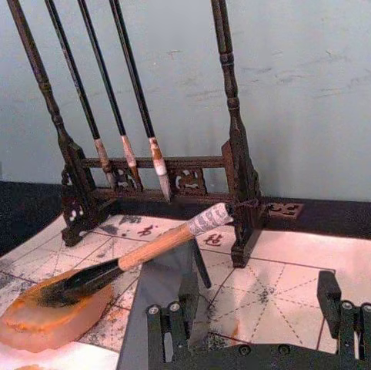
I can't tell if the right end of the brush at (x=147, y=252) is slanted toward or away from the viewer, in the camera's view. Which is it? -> Toward.
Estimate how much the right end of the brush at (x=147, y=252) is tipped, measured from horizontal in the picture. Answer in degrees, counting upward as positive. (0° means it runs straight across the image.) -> 27
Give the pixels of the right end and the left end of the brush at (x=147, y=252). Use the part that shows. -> (x=233, y=207) and (x=40, y=307)
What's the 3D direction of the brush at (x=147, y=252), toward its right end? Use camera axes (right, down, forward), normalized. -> [0.73, -0.44, -0.53]
